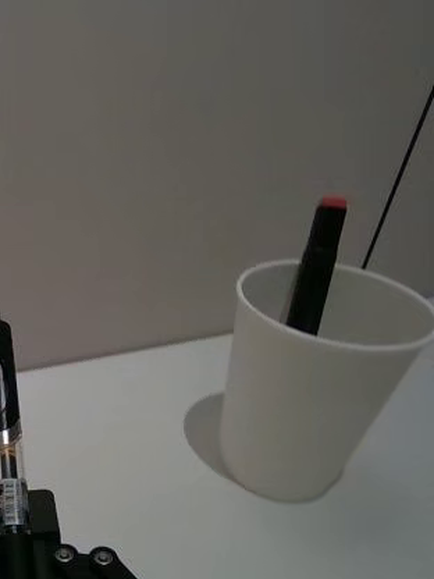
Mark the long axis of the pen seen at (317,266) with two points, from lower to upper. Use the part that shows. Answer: (300,331) and (334,197)
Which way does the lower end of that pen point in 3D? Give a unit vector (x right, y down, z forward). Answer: [-0.22, 0.97, -0.12]
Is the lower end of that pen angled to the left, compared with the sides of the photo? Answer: yep
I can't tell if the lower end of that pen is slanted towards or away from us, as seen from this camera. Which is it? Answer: towards
